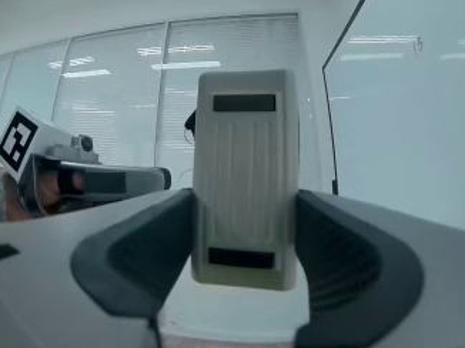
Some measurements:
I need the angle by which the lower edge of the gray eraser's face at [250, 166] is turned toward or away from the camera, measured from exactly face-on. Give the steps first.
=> Normal (right, down, forward): x=-0.21, y=0.08, z=-0.97
Result: Away from the camera by 3°
